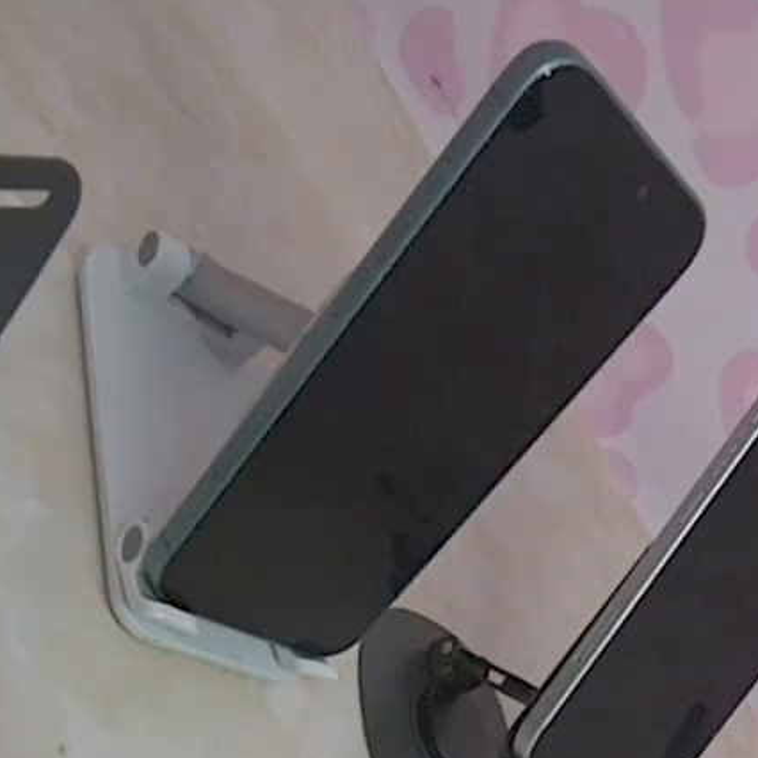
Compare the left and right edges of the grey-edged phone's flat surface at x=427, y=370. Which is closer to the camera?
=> Left
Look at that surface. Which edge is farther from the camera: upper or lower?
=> Lower
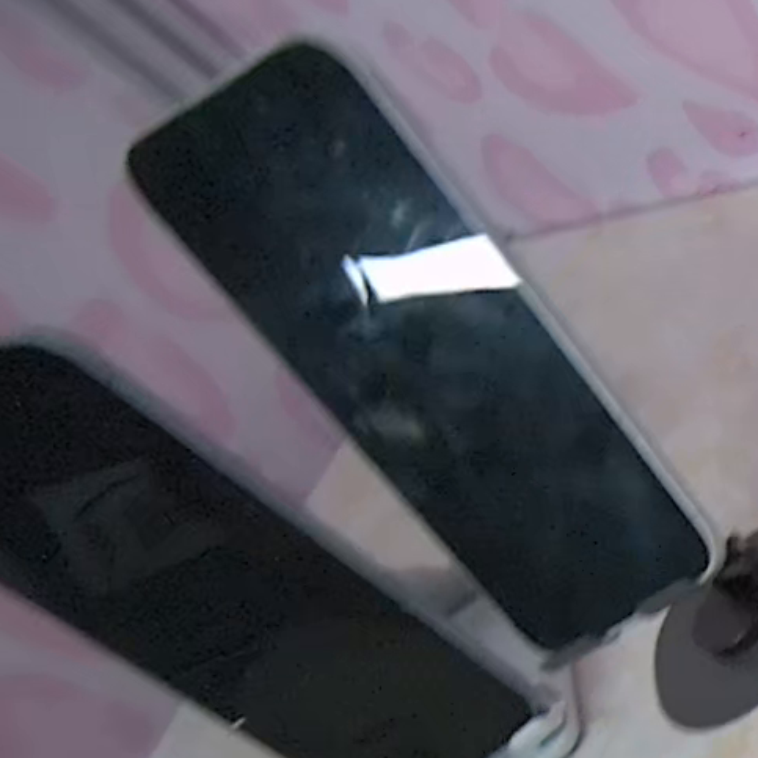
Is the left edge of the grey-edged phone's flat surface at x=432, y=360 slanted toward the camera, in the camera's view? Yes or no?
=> No
